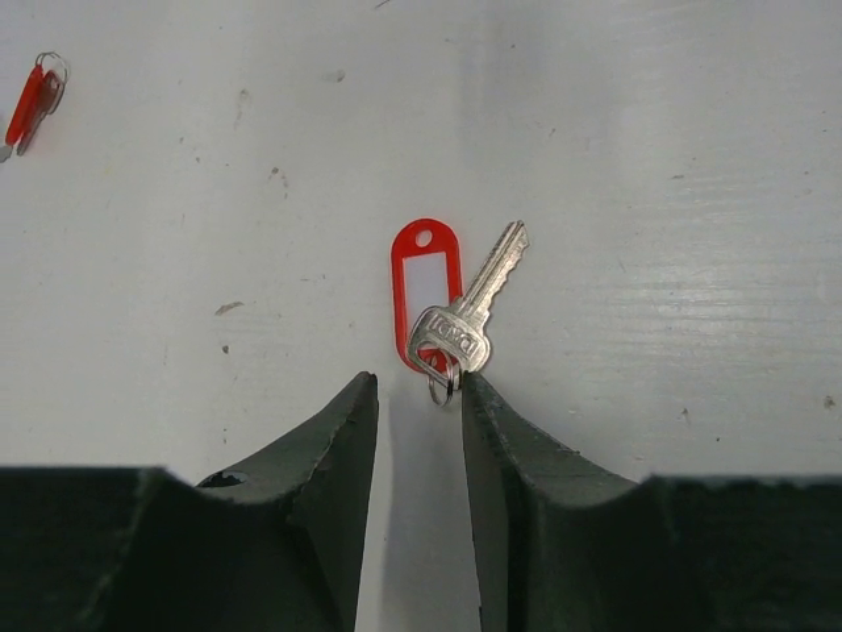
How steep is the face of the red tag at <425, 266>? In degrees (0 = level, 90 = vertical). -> 1°.
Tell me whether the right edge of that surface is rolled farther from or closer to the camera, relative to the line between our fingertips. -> Closer.
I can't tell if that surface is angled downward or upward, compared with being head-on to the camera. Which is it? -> Up.
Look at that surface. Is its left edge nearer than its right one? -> No.
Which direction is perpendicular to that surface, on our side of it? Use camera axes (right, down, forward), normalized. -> (-0.45, -0.12, -0.88)
